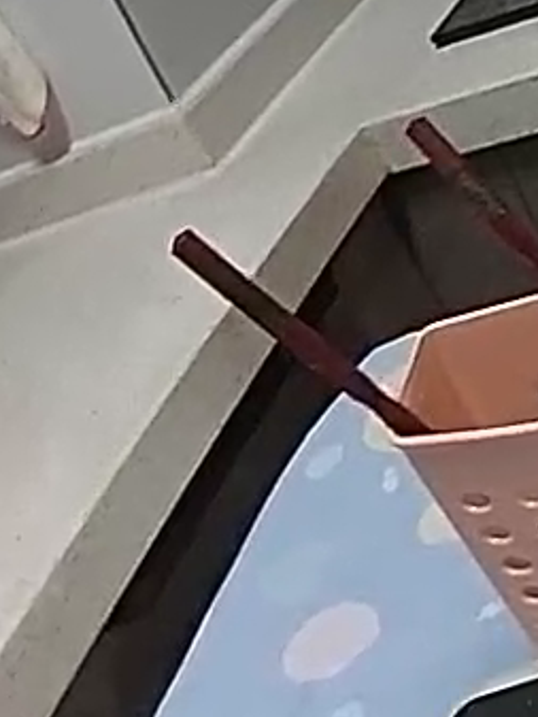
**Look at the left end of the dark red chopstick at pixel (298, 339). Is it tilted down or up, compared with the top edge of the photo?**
up

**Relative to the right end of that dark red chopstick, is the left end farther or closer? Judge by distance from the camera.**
closer

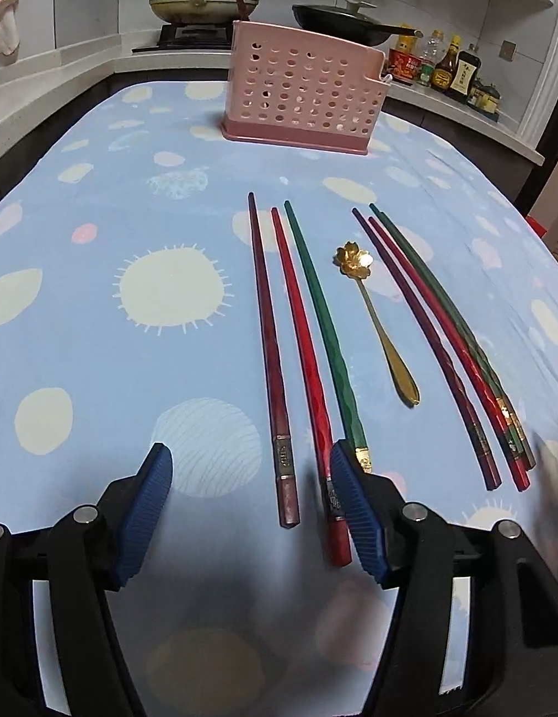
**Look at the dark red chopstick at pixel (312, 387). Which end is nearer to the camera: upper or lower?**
lower

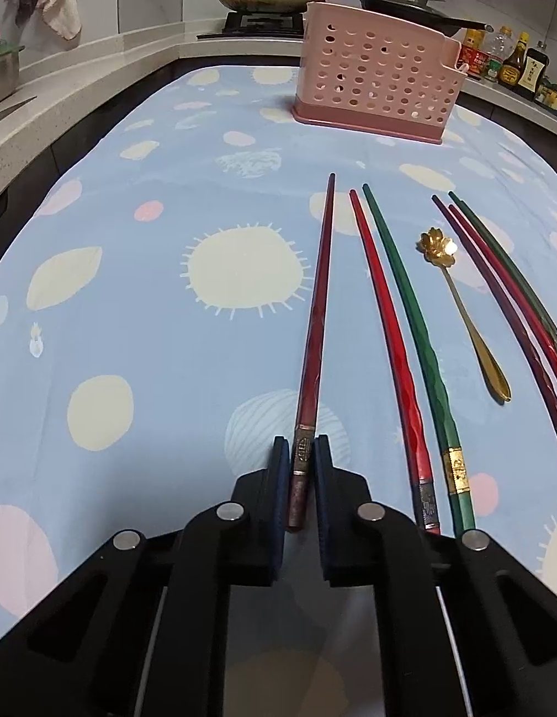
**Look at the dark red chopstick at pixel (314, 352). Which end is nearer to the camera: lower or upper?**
lower

